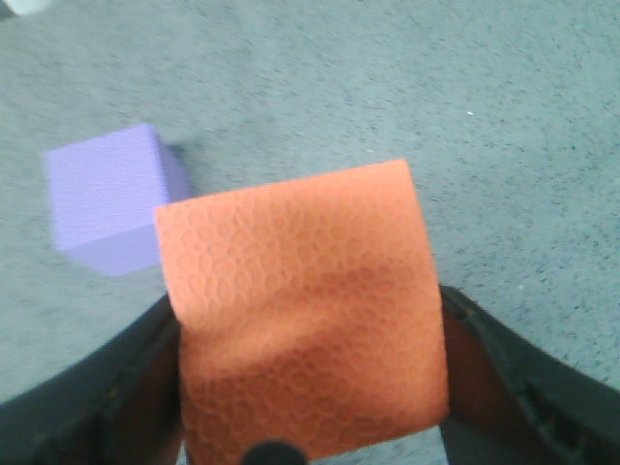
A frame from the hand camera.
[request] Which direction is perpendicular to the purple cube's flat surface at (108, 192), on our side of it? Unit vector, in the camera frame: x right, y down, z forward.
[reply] [-0.10, -0.30, -0.95]
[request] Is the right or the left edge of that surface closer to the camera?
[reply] right
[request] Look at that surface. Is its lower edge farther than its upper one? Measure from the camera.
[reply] no
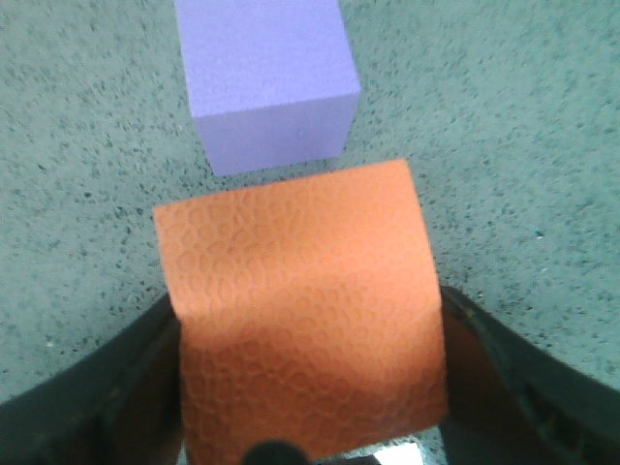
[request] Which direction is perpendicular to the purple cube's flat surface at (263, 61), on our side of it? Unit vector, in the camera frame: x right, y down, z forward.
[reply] [0.05, -0.26, -0.96]
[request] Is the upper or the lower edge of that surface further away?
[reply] upper
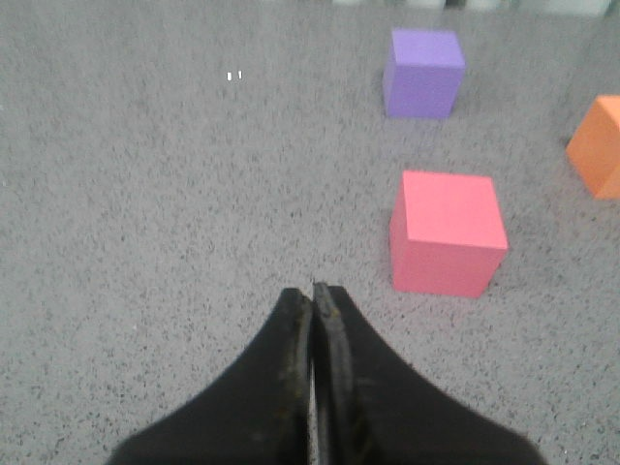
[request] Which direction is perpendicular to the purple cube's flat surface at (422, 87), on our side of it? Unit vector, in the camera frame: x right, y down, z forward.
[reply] [-0.04, 0.79, -0.62]
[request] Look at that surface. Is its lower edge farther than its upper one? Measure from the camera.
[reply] yes
